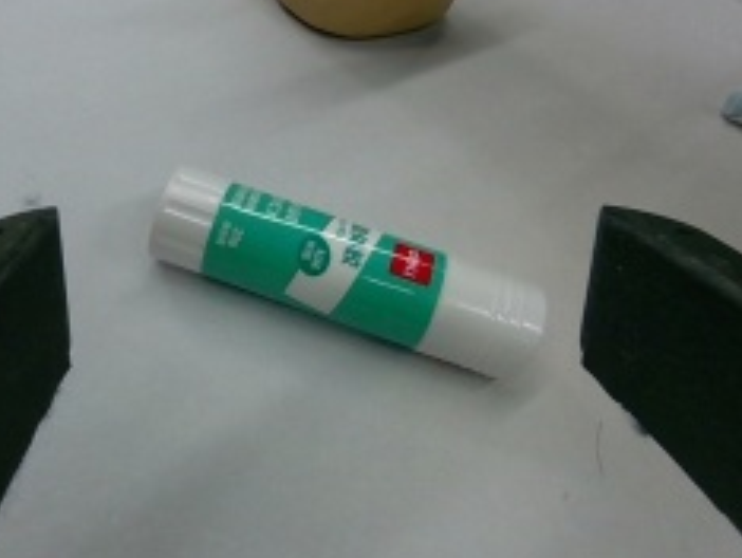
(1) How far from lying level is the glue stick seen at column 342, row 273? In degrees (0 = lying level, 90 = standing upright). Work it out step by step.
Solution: Ends: right column 539, row 342; left column 158, row 207
Axis, left to right (right, down, forward): (0.94, 0.33, 0.09)
Up: (0.29, -0.60, -0.75)
Result: 0 deg
